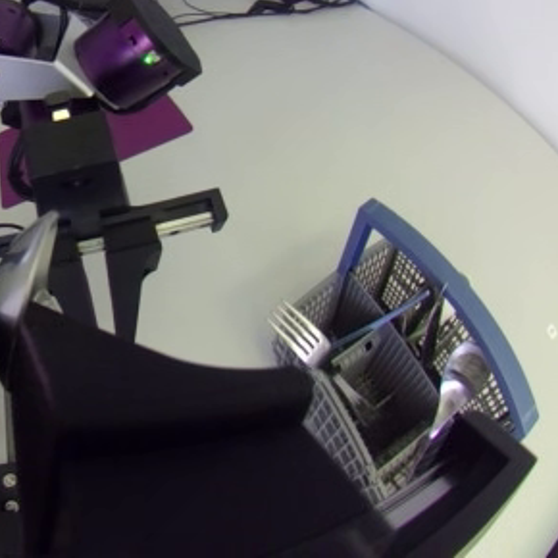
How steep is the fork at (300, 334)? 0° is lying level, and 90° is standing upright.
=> 15 deg
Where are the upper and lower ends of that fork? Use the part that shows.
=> (276, 309) and (324, 360)
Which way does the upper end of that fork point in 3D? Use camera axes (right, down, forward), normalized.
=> [-0.73, -0.67, 0.11]
